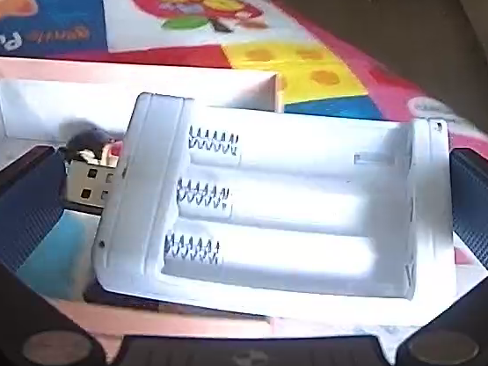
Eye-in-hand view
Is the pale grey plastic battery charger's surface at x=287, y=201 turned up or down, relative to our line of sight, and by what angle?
up by 21°
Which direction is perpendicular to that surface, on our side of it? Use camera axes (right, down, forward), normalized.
x=-0.04, y=-0.39, z=-0.92
